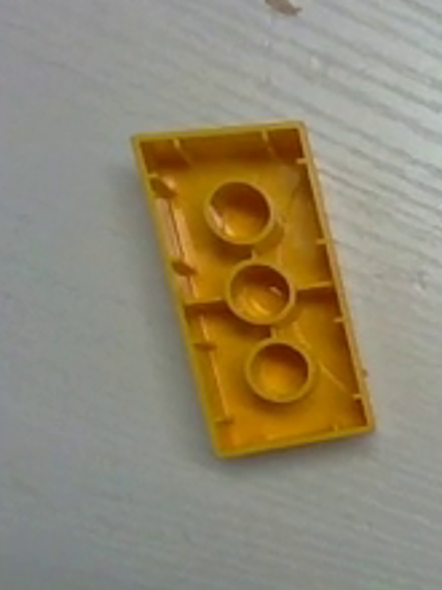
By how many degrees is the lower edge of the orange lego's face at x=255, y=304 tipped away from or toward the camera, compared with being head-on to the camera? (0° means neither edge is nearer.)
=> 3 degrees toward the camera.
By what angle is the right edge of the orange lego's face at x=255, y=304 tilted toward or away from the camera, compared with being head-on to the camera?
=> 2 degrees toward the camera.
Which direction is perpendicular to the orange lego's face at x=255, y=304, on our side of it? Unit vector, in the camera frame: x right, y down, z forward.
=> x=-0.06, y=-0.05, z=-1.00
